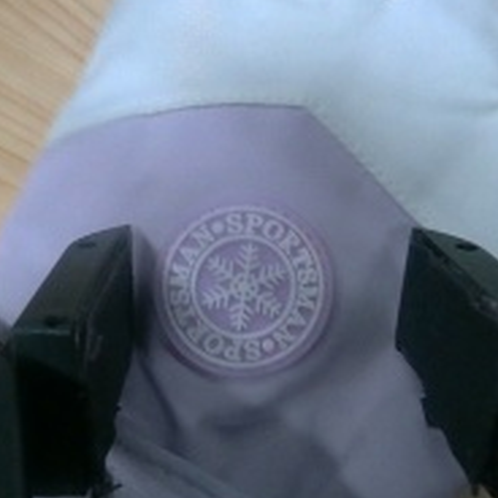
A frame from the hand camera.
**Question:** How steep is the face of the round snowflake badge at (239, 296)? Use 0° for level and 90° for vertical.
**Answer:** 7 degrees

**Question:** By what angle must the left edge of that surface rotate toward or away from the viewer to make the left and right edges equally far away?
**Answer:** turn it 2 degrees toward the viewer

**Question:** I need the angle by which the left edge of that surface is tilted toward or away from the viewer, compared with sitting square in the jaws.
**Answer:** 5 degrees away

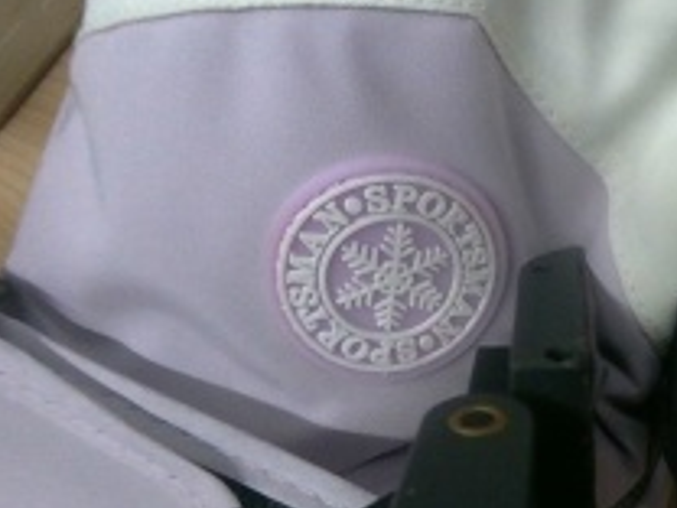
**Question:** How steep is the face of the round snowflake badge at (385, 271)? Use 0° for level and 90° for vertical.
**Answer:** 53 degrees

